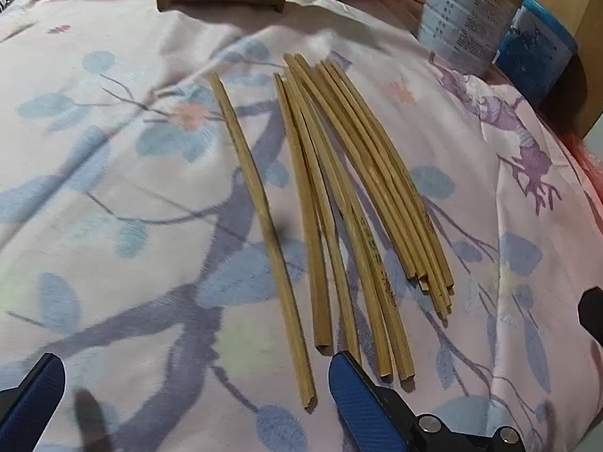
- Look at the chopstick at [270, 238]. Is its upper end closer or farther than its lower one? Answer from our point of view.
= Farther
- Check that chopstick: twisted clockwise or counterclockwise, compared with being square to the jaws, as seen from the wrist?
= Counterclockwise
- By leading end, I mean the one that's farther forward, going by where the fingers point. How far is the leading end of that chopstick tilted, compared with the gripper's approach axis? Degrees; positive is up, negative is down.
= 50
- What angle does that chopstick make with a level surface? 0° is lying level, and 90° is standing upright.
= 1 degree
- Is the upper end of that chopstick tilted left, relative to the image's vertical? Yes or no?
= Yes
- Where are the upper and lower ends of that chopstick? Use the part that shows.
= [214, 72] and [311, 407]
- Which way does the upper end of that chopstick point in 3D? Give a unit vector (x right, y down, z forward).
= (-0.29, -0.85, 0.43)
